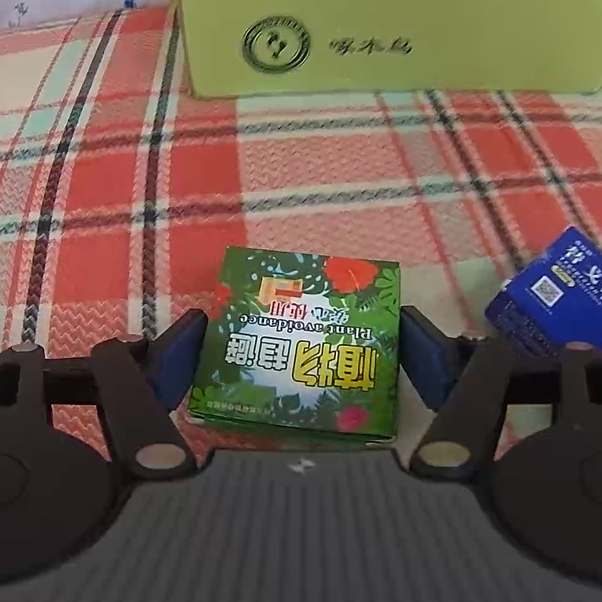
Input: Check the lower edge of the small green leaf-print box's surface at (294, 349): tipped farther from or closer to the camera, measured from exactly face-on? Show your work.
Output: Normal (right, down, forward): x=0.03, y=-0.41, z=-0.91
Result: Closer.
